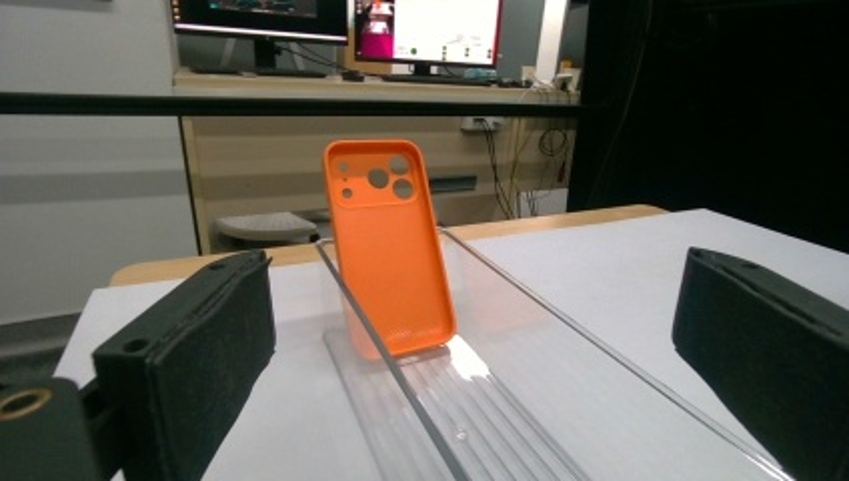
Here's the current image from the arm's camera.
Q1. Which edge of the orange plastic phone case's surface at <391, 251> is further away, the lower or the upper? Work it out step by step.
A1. Normal (right, down, forward): (0.32, -0.25, -0.91)
Result: upper

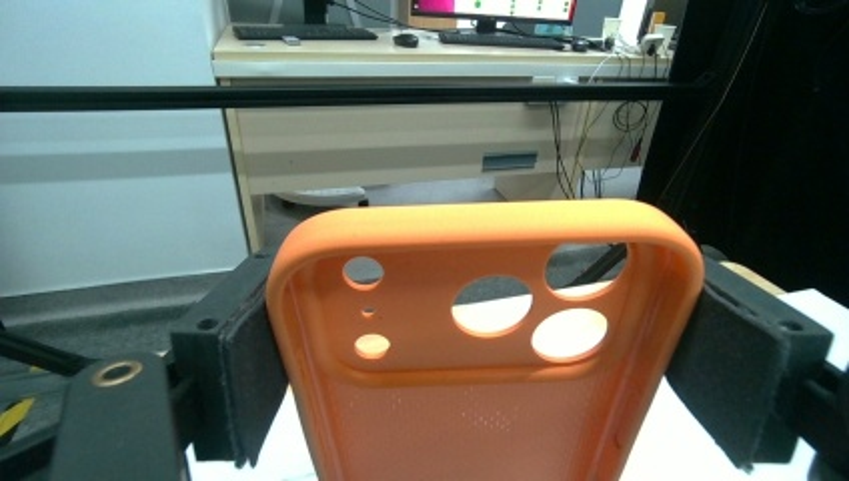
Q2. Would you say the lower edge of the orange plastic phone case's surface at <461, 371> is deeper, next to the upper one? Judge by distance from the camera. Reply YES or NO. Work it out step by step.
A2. Normal (right, down, forward): (0.02, 0.47, -0.88)
Result: YES

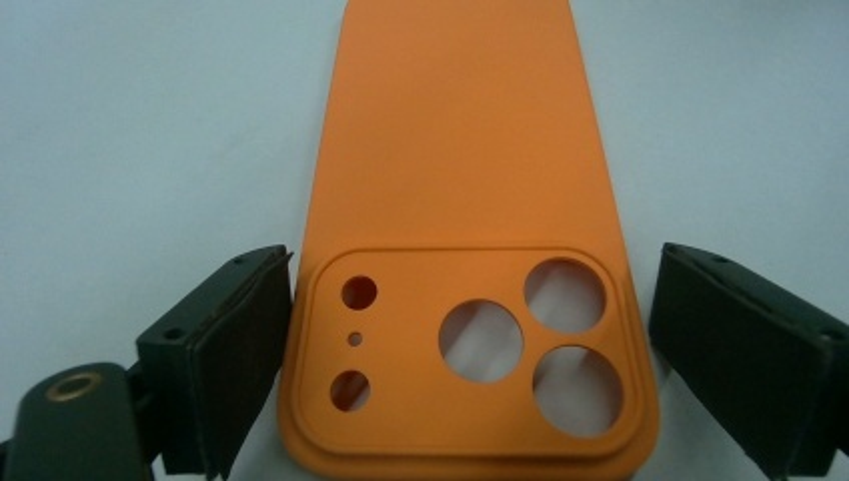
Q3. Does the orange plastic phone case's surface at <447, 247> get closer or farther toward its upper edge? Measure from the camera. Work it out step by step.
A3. Normal (right, down, forward): (-0.04, -0.48, -0.87)
Result: farther

